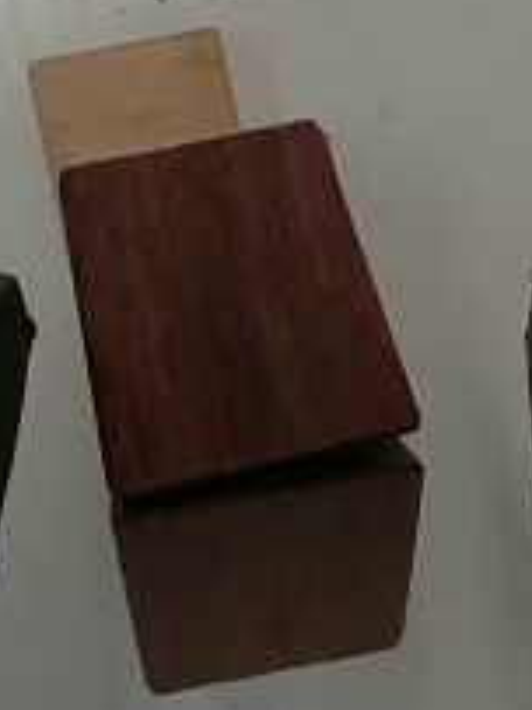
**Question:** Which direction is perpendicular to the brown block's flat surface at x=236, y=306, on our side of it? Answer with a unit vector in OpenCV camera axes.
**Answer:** x=0.08, y=-0.54, z=-0.83

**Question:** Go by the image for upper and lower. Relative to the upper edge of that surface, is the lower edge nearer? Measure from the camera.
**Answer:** Yes

